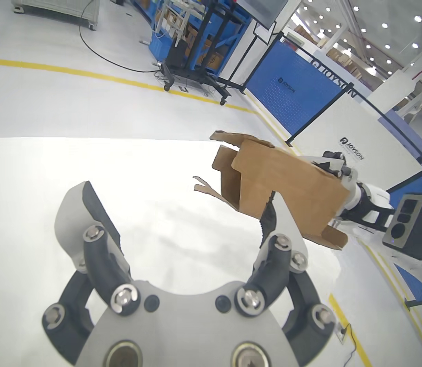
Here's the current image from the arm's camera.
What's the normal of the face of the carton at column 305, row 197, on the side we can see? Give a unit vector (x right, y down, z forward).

[0.20, 0.30, -0.93]

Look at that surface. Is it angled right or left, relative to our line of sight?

Right

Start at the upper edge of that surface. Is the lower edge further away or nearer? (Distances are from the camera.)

Further away

